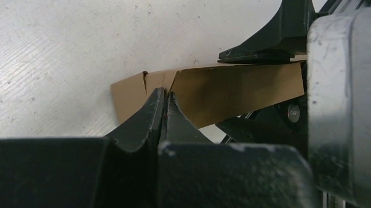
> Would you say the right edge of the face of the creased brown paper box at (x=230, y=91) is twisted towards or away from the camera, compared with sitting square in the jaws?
Away.
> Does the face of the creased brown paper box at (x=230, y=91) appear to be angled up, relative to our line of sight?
No.
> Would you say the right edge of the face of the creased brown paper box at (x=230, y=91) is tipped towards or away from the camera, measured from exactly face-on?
Away.
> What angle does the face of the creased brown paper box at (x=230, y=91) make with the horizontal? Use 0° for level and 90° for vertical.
10°.
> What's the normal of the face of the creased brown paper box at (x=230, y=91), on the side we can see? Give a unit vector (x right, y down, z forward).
[0.51, 0.21, -0.83]
